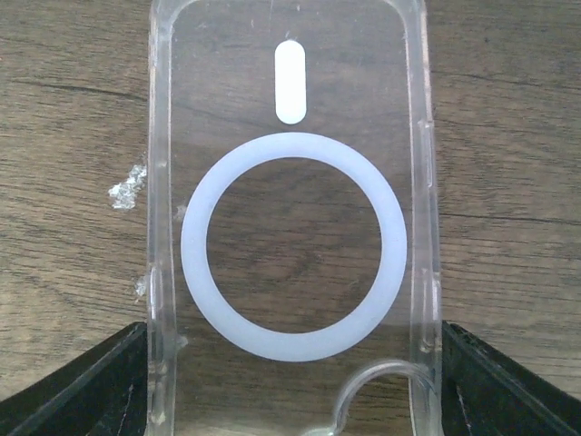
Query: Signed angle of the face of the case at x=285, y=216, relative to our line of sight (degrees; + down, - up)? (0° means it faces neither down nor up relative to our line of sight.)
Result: -4
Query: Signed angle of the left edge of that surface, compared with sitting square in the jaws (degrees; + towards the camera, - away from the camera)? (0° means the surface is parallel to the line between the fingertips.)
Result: 1
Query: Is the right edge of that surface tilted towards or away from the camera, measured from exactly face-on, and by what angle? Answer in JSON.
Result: {"direction": "none", "degrees": 0}
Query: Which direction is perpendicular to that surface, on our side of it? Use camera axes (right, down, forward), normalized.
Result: (0.02, -0.07, -1.00)
